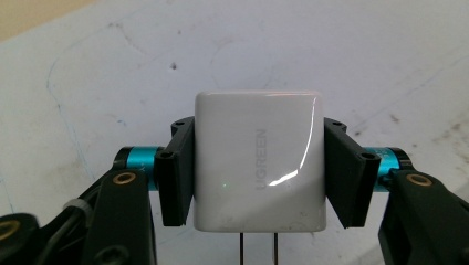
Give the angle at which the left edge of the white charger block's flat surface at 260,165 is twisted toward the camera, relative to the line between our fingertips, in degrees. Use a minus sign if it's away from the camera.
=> -1
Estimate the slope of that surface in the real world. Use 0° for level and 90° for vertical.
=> 11 degrees
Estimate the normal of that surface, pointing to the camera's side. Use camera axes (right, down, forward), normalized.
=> x=-0.02, y=-0.08, z=-1.00
